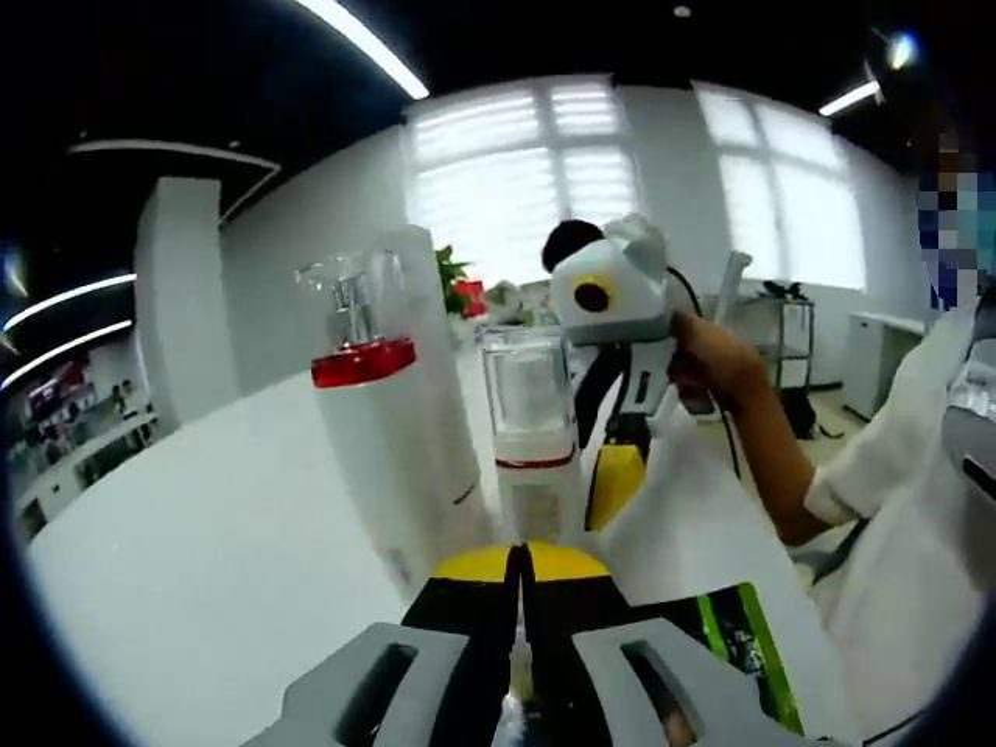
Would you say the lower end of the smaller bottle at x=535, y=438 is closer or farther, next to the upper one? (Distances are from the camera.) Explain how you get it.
Ends: lower x=547, y=549; upper x=521, y=328
Axis, upper to lower (right, down, forward): x=0.14, y=0.99, z=0.10
Result: farther
